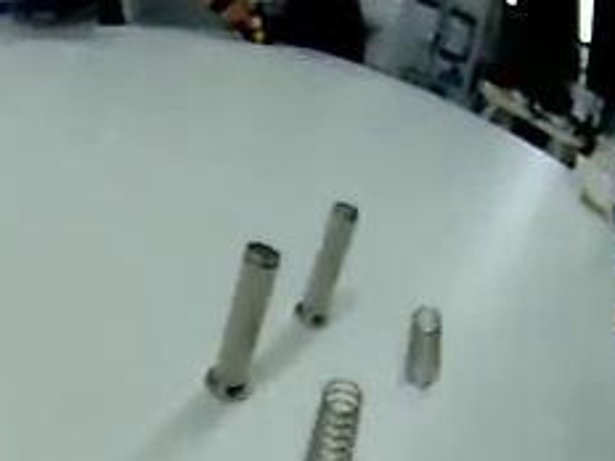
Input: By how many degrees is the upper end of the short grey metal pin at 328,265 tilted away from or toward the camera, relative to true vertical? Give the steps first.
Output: Ends: upper 347,204; lower 308,325
Axis, lower to upper (right, down, forward): [0.27, -0.88, -0.40]
Up: [0.29, -0.88, -0.38]
Result: 1° toward the camera
